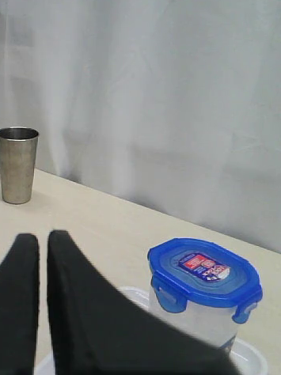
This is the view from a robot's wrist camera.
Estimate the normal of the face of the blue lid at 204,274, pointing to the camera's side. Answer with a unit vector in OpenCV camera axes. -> (0.13, -0.90, -0.41)
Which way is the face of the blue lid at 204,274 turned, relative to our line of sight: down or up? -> up
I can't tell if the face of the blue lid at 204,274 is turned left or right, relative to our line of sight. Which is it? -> right
